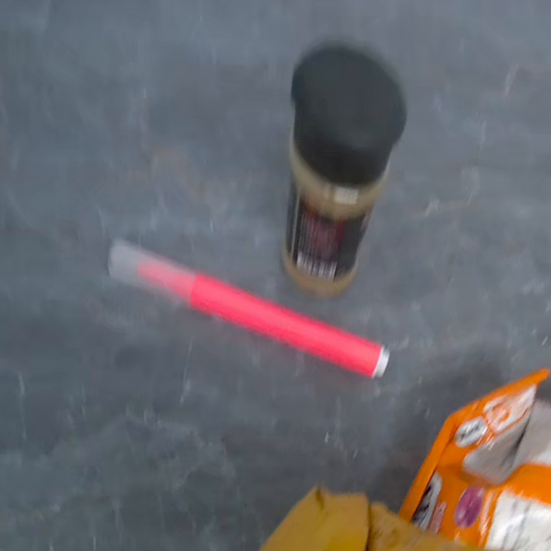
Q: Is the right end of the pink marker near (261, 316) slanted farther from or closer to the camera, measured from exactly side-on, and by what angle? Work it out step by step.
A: Ends: right (385, 367); left (109, 253)
Axis, left to right (right, down, forward): x=0.93, y=0.35, z=-0.13
Result: closer by 8 degrees
